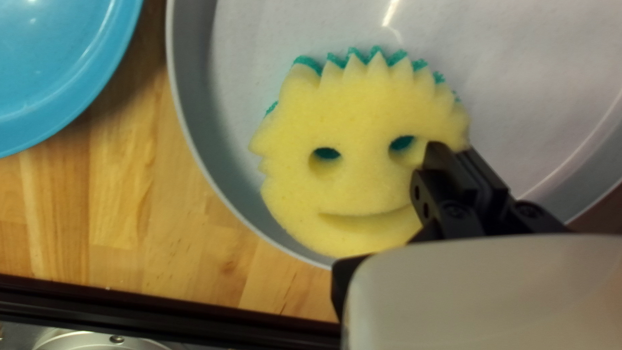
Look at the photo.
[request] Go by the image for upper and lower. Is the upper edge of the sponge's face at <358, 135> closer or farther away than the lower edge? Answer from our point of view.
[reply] Closer.
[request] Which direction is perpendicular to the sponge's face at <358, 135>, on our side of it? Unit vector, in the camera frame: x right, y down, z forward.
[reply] (-0.04, 0.45, -0.89)
